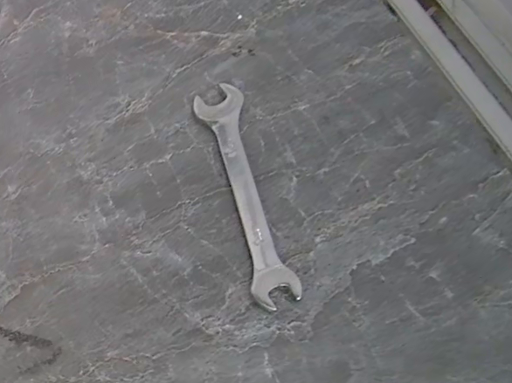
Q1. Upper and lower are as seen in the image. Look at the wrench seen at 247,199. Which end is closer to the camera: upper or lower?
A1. the lower end

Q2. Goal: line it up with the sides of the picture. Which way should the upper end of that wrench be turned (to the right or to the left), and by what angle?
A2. turn it to the right by 17°

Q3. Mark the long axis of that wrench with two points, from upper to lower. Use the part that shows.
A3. 214,87 and 280,309

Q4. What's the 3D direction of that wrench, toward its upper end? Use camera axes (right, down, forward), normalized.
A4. (-0.28, -0.79, 0.54)

